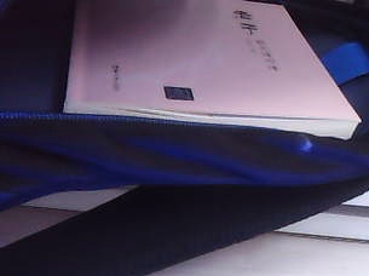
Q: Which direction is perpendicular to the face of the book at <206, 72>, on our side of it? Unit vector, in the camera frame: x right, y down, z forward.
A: x=0.08, y=-0.87, z=-0.49
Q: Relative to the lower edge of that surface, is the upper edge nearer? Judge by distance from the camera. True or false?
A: False.
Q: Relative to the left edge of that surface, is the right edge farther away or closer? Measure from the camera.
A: Farther away.
